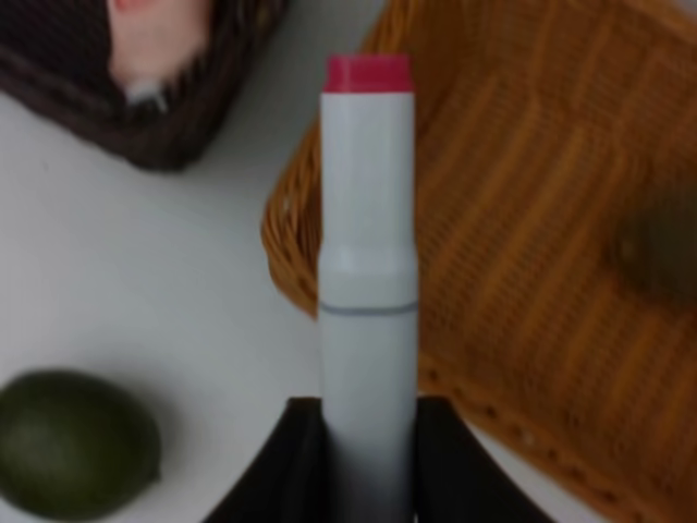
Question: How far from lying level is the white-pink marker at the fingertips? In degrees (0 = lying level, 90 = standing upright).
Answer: 24 degrees

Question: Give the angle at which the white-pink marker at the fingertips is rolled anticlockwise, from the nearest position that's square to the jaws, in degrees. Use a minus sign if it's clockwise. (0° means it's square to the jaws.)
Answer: 1

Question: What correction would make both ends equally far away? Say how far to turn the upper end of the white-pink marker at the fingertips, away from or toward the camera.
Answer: turn it 14 degrees away from the camera

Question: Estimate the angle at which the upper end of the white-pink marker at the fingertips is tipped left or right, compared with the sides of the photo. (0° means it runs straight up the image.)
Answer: 1 degree left

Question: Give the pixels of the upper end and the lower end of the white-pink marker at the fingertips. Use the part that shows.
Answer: (365, 56) and (372, 522)

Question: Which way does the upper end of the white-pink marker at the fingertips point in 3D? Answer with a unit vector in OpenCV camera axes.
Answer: (-0.02, -0.98, -0.18)

